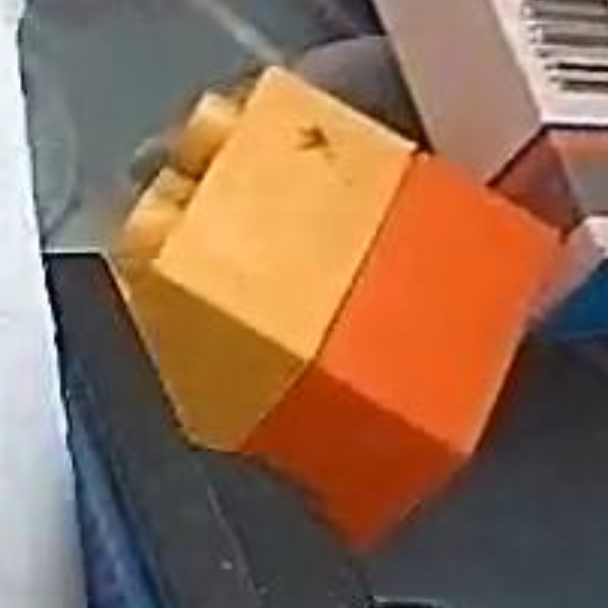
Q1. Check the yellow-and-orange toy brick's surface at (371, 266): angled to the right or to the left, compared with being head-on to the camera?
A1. right

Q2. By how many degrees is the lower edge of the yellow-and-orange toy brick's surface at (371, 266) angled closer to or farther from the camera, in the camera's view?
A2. 31° closer

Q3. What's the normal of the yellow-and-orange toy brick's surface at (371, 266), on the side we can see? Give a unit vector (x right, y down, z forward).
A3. x=0.37, y=-0.45, z=-0.81

